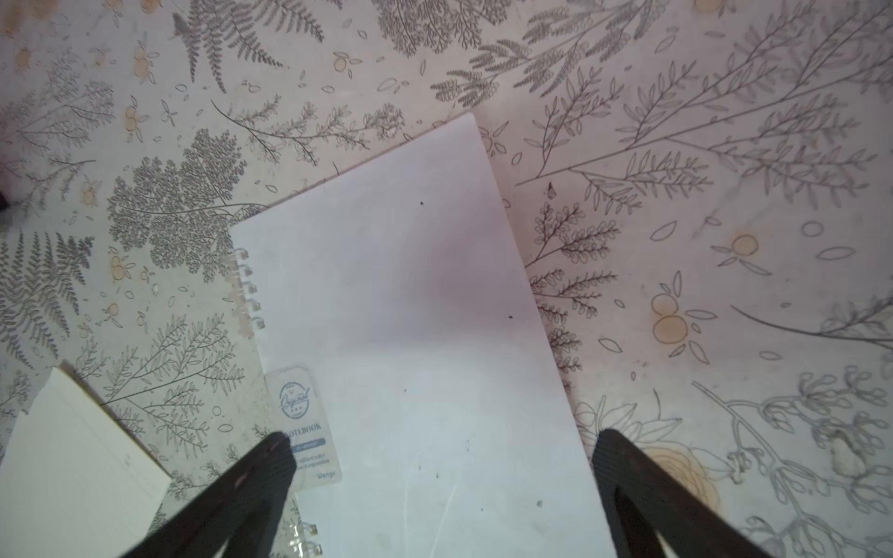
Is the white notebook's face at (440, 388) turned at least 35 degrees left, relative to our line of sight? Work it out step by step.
Normal (right, down, forward): [-0.24, -0.01, -0.97]
Result: No
